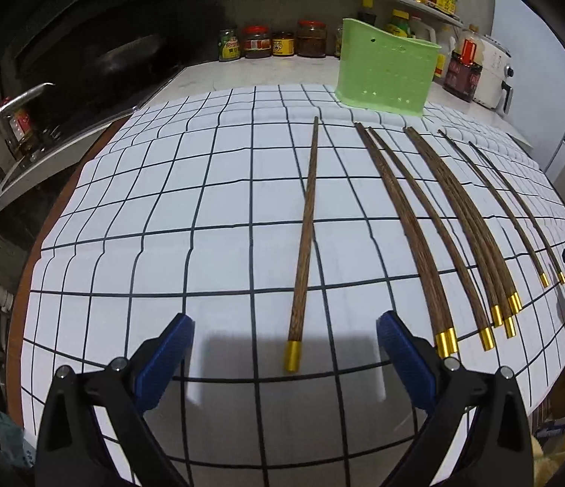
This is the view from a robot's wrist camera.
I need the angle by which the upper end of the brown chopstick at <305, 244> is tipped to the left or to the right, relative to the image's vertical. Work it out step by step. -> Ends: upper <316, 116>; lower <290, 372>
Result: 6 degrees right
